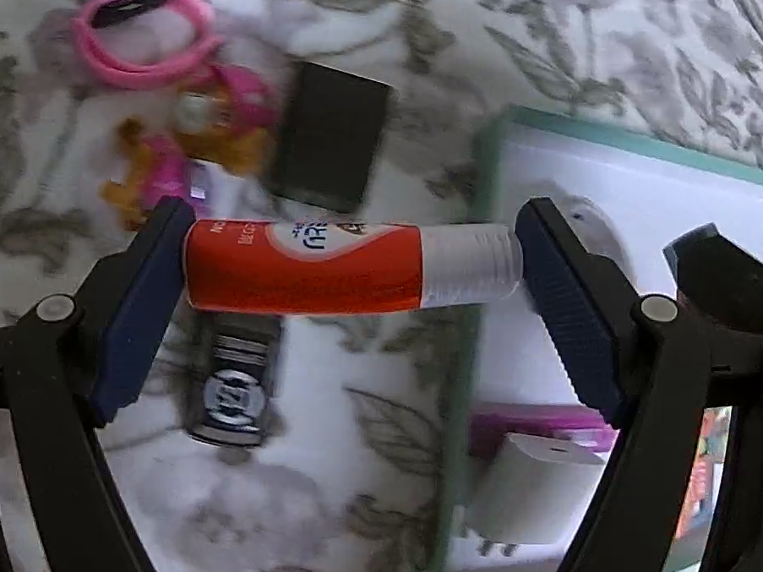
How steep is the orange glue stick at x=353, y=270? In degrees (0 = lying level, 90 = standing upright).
12°

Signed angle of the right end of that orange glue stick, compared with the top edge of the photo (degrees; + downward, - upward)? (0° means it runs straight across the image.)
-1

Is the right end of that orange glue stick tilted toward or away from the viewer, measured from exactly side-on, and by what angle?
away from the viewer by 2°

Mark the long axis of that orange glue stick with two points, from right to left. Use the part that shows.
x=522, y=260 and x=184, y=266

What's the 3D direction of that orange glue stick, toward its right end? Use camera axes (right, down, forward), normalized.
x=1.00, y=-0.03, z=0.09

